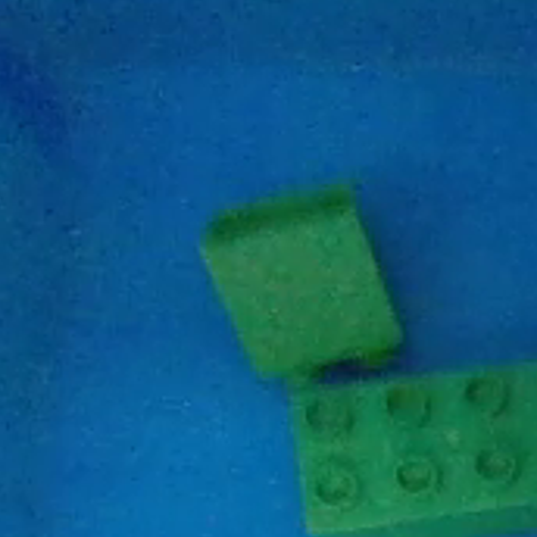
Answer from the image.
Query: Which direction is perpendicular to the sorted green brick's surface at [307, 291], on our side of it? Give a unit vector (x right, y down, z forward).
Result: [-0.10, 0.37, -0.92]
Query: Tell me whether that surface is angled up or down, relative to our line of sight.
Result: down
